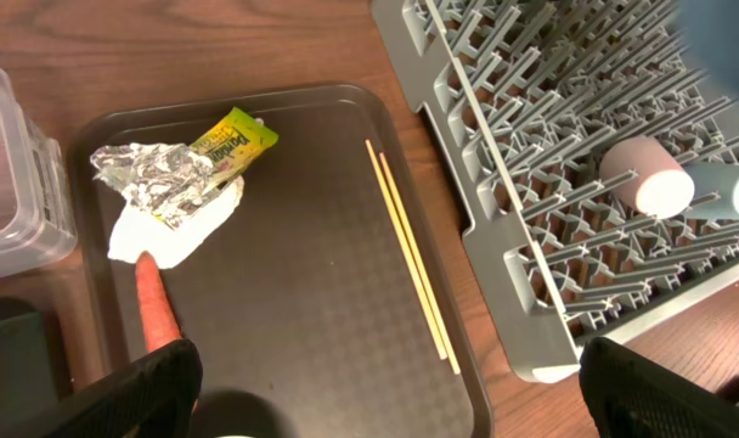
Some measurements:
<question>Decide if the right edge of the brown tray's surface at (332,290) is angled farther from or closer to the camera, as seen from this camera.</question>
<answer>farther</answer>
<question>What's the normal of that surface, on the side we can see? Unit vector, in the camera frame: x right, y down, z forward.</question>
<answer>(0.23, -0.27, -0.93)</answer>
